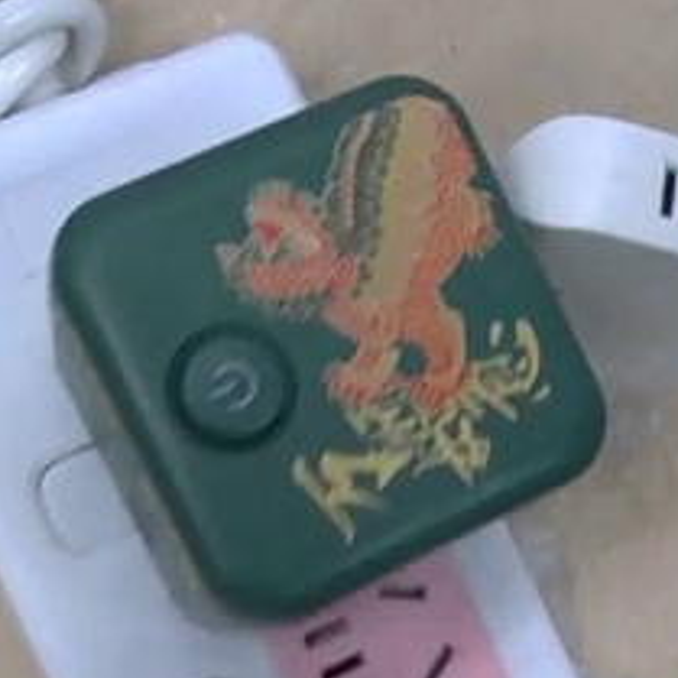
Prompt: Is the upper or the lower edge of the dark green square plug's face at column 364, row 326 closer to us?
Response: lower

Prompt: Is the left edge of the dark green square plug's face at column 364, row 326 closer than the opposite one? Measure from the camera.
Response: yes

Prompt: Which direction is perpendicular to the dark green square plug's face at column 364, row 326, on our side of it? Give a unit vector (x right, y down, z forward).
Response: x=0.17, y=-0.21, z=-0.96

